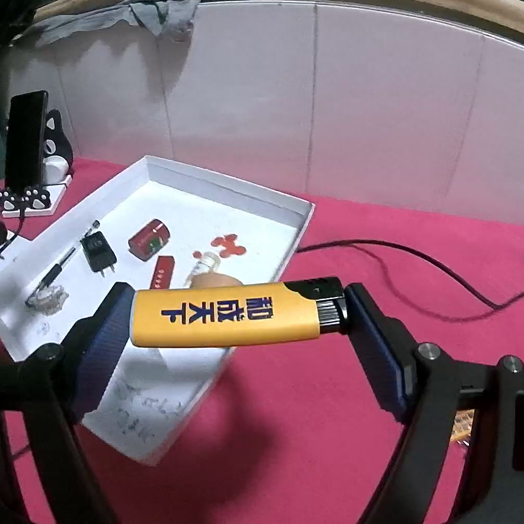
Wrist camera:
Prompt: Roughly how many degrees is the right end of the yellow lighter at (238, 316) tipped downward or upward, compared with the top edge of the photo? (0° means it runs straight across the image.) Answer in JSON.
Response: {"direction": "up", "degrees": 4}

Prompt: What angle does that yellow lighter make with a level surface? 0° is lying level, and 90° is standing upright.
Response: 0°.

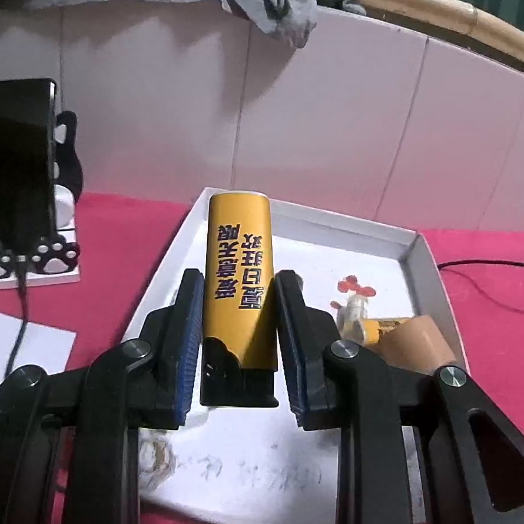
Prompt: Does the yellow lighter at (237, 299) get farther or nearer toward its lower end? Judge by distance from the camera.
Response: Nearer.

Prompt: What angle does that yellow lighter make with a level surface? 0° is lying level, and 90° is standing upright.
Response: 25°.

